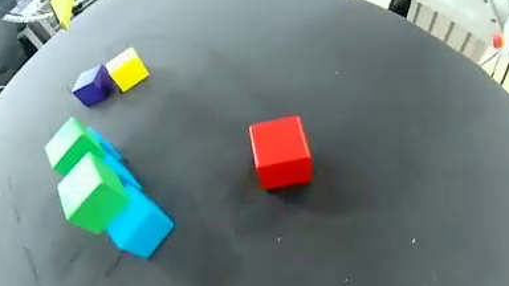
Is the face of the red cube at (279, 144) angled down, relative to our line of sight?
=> no
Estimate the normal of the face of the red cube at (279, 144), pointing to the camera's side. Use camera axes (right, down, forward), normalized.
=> x=-0.16, y=-0.57, z=-0.80
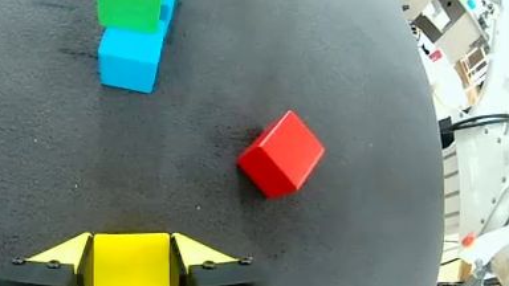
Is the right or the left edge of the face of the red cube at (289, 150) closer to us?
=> the left edge
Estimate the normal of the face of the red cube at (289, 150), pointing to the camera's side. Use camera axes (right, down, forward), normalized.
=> x=0.42, y=-0.32, z=-0.85
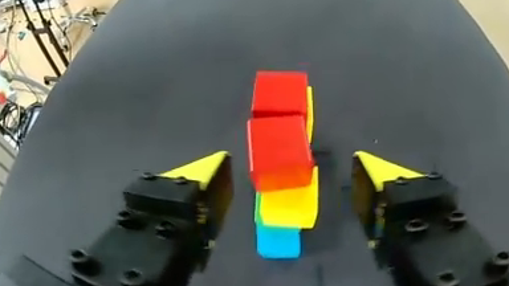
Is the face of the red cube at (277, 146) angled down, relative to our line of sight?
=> no
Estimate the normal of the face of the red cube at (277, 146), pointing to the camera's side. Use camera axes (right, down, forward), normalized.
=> x=-0.15, y=-0.46, z=-0.87
